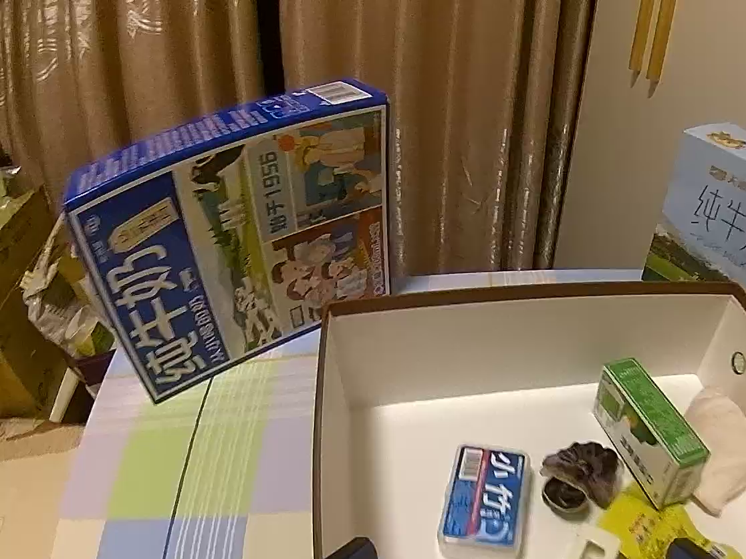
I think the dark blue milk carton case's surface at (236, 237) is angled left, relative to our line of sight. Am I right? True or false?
false
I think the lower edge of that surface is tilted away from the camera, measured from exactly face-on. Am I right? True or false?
true
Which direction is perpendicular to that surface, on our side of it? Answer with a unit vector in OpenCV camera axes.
[0.44, 0.49, -0.75]
